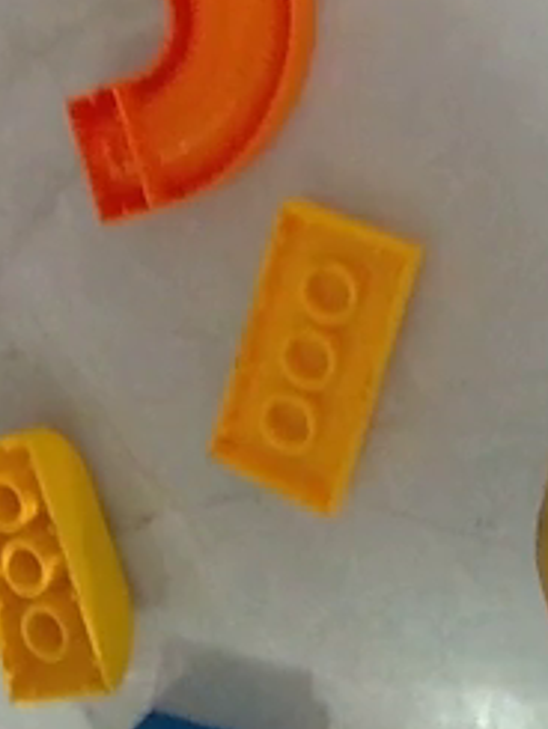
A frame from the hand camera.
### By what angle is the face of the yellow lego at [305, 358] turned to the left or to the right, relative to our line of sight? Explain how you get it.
Normal (right, down, forward): [-0.41, 0.23, -0.88]
Result: To the left by 23 deg.

